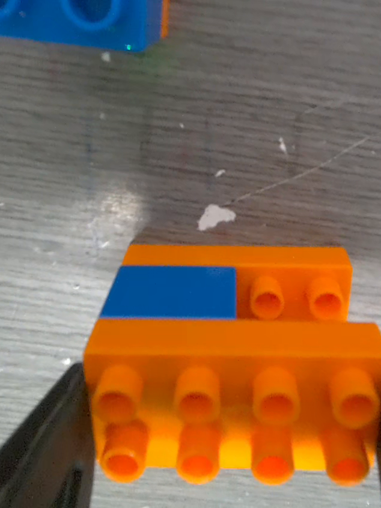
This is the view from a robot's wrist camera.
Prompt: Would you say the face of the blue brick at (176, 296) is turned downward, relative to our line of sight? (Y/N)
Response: N

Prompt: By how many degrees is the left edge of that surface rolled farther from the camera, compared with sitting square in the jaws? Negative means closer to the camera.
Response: -3

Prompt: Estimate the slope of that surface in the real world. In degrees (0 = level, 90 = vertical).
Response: 86 degrees.

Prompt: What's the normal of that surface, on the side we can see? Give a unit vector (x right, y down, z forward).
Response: x=-0.02, y=-0.80, z=-0.60

